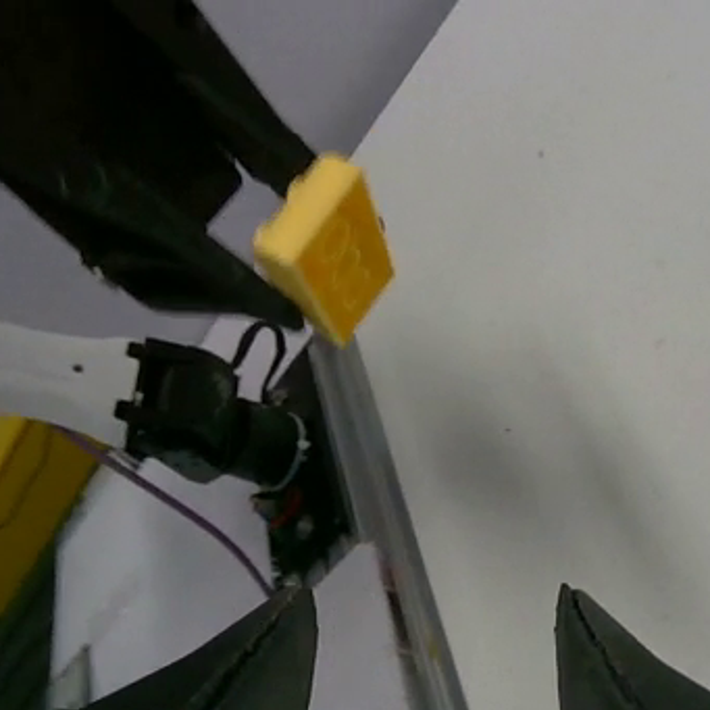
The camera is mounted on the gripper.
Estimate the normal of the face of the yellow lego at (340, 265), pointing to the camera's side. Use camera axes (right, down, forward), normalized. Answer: x=0.69, y=0.49, z=-0.53
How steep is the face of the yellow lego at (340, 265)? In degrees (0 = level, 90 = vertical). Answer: 61 degrees
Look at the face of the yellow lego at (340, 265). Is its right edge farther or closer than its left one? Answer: Farther
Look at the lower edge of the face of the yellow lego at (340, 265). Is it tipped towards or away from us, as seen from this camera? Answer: Away from us
